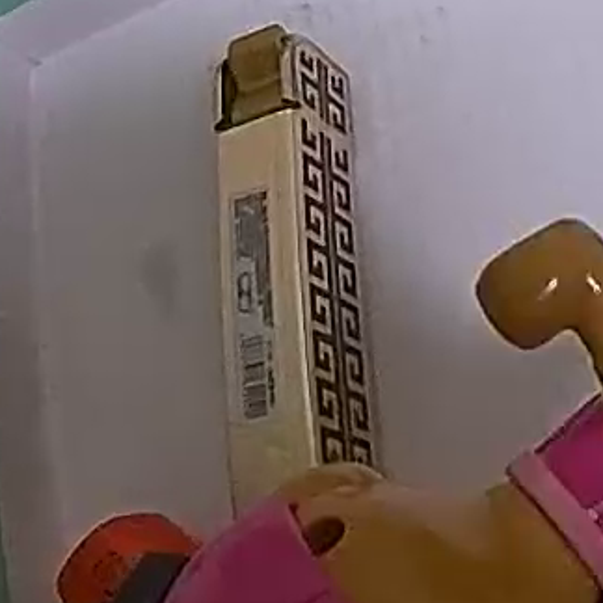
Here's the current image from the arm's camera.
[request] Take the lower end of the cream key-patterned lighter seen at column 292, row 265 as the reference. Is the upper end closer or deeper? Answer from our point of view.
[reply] Deeper.
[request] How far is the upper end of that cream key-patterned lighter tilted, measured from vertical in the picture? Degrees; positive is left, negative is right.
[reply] 2
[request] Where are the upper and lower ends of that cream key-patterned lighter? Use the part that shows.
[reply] column 289, row 24 and column 304, row 506
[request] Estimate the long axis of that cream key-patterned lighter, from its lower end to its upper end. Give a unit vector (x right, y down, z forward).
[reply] x=-0.04, y=-0.93, z=0.36
